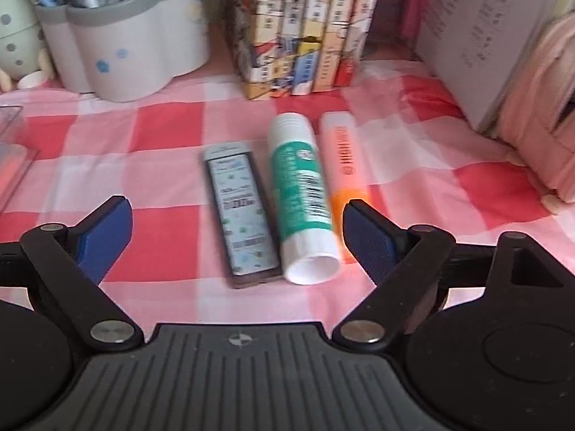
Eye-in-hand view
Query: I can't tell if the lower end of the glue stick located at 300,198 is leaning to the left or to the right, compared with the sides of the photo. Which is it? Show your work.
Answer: Ends: lower 313,284; upper 285,112
Result: Right
